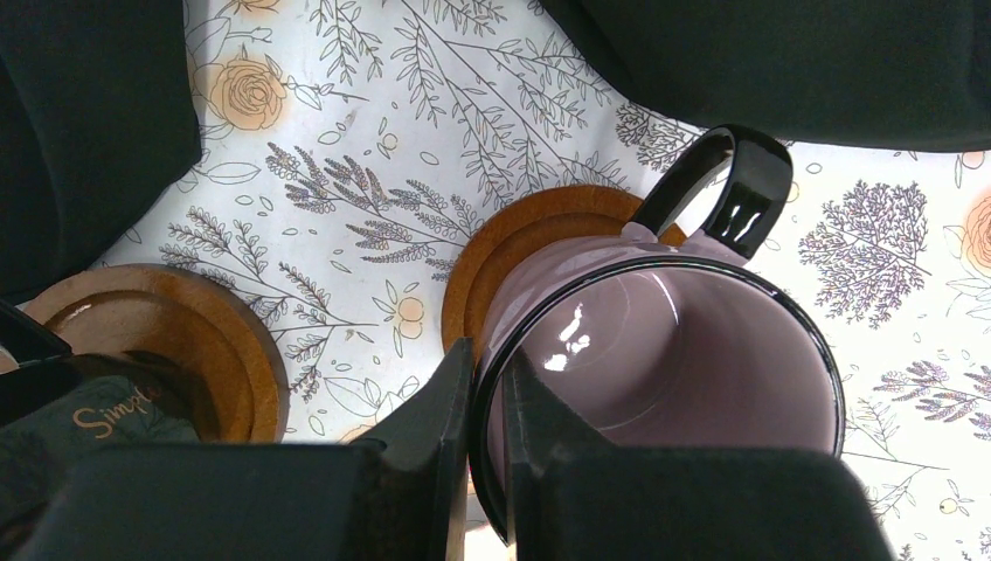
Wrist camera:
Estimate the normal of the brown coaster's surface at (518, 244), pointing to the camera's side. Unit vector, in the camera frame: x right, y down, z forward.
(0.00, 0.17, -0.98)
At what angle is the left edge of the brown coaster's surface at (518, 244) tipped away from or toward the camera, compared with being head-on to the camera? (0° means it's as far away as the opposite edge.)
toward by 3 degrees
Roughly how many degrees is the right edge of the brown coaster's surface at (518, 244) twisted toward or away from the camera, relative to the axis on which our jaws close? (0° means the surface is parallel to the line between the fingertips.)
0 degrees
